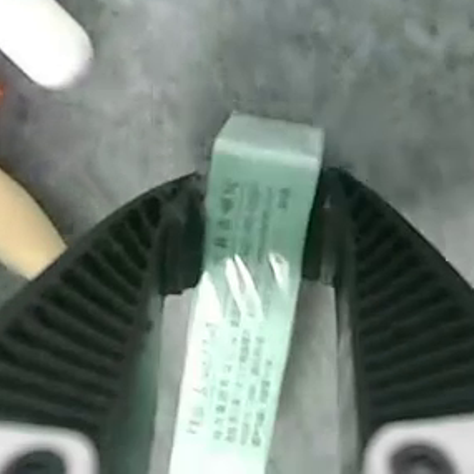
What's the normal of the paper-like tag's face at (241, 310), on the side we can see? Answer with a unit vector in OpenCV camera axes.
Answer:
(-0.13, 0.42, -0.90)
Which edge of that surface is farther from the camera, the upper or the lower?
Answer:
The lower edge
